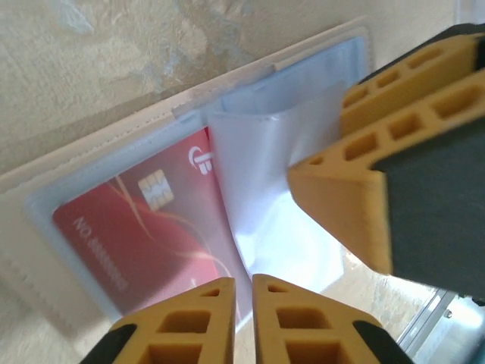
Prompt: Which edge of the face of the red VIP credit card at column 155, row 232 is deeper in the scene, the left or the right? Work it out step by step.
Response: Normal (right, down, forward): (0.58, 0.23, -0.78)
Result: the right edge

